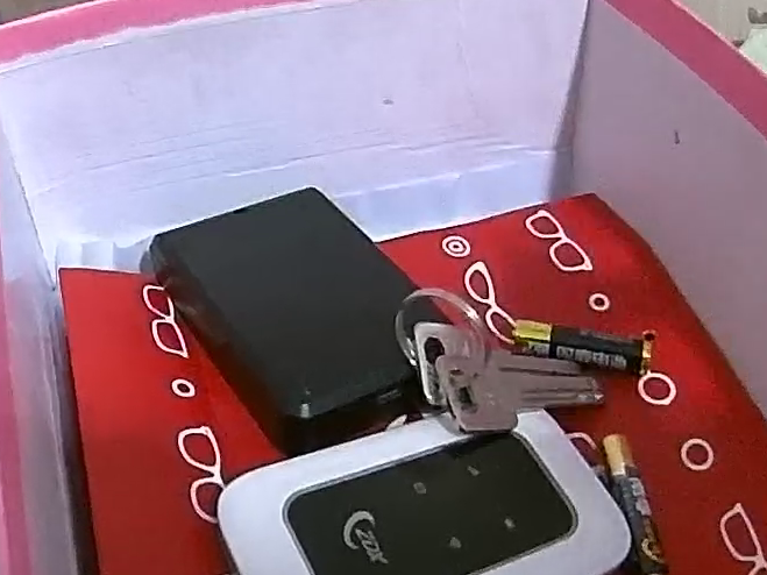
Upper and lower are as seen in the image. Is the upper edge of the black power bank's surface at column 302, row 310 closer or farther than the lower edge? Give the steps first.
Normal (right, down, forward): [0.08, -0.73, -0.68]
Result: Farther.

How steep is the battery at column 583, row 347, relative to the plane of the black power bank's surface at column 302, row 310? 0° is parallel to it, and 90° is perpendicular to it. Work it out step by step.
Ends: left column 512, row 334; right column 652, row 361
Axis, right to left (right, down, forward): [-0.96, -0.12, 0.24]
Other normal: [0.08, -0.73, -0.68]
Result: 8°.

